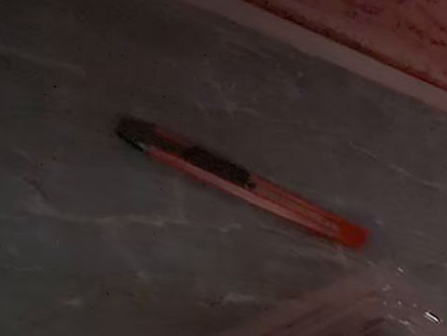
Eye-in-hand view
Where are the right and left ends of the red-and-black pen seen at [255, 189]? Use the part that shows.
[366, 243] and [117, 123]
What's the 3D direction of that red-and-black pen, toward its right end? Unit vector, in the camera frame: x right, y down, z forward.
(0.89, 0.45, 0.13)
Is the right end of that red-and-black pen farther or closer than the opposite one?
farther
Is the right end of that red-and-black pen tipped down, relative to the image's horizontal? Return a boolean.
true
